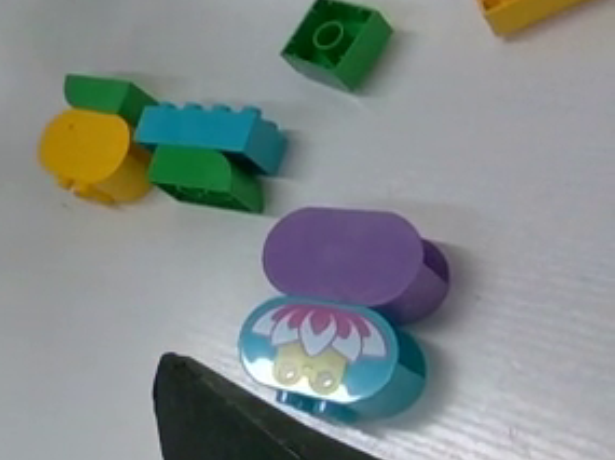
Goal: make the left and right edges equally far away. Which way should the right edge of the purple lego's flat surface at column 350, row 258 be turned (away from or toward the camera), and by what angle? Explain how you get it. Normal (right, down, forward): (-0.40, -0.32, -0.86)
Result: turn it 22 degrees away from the camera
